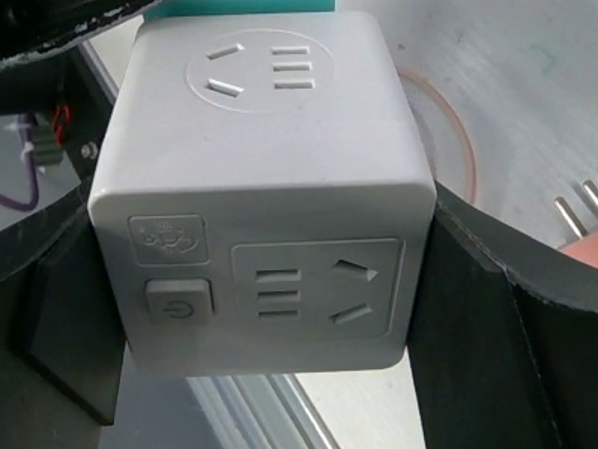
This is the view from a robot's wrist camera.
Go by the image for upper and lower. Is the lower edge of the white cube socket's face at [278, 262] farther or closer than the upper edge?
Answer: farther
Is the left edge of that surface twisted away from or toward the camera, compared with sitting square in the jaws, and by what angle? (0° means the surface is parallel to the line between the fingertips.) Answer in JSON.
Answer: {"direction": "toward", "degrees": 2}
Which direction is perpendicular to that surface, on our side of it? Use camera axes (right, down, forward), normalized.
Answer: (0.06, 0.70, -0.71)
